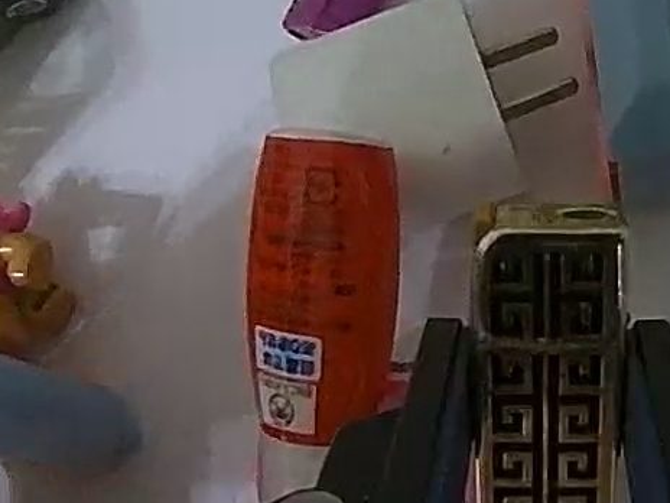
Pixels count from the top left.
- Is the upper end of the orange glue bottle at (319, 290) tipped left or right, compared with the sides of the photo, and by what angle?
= 0°.
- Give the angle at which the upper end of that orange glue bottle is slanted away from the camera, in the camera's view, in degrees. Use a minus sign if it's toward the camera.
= -6
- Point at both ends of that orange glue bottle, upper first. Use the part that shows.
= (323, 133) and (321, 447)
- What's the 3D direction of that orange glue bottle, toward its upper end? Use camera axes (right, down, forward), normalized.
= [0.02, -1.00, -0.06]
